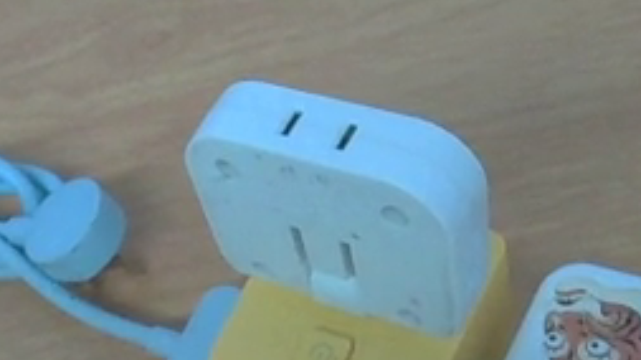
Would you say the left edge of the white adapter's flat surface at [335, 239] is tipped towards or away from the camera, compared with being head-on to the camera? Away
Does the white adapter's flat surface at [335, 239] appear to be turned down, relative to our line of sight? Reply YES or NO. YES
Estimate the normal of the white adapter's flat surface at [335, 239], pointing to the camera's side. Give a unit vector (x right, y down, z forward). [-0.44, 0.73, -0.52]
